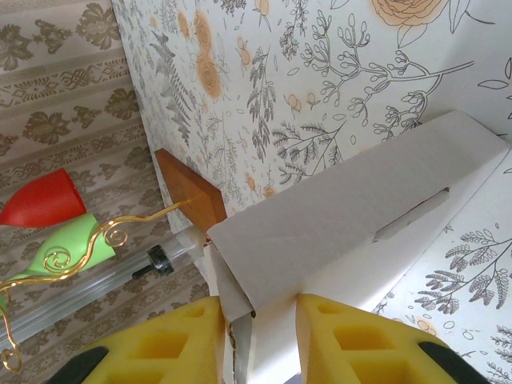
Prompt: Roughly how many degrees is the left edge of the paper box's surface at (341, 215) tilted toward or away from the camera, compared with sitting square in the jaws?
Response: 8° toward

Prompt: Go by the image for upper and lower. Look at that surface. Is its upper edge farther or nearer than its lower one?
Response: farther

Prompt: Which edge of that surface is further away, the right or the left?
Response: right

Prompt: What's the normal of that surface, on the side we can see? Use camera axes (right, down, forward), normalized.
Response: [0.12, -0.55, -0.82]

